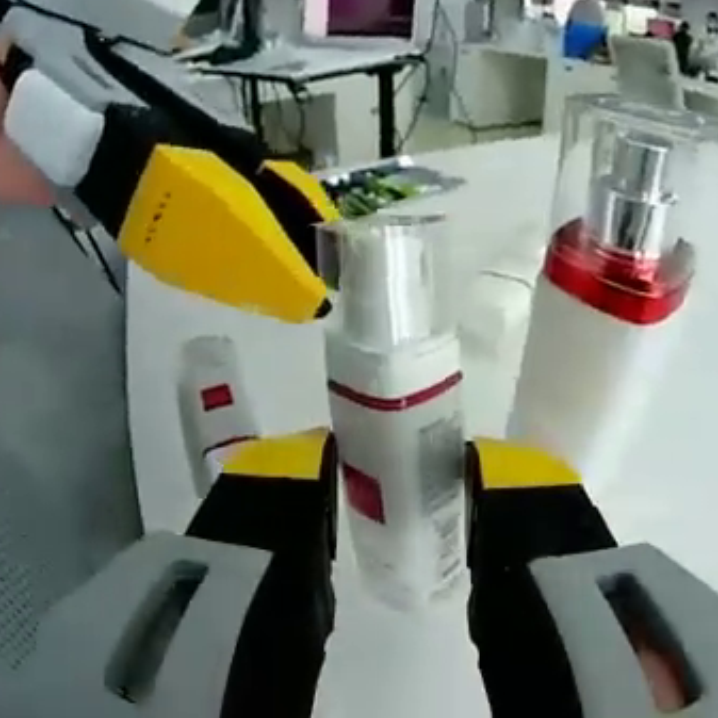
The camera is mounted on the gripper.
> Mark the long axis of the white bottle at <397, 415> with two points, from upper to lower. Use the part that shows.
<379, 217> and <418, 608>
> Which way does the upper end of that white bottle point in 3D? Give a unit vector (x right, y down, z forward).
x=-0.10, y=-0.93, z=-0.35
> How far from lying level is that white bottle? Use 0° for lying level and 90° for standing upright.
68°
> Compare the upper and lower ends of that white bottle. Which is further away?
the lower end
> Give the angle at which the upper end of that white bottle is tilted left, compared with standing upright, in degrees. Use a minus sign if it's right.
5
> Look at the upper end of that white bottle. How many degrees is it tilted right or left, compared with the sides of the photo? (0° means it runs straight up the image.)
left by 6°
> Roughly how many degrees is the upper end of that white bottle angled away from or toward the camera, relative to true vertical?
away from the camera by 22°
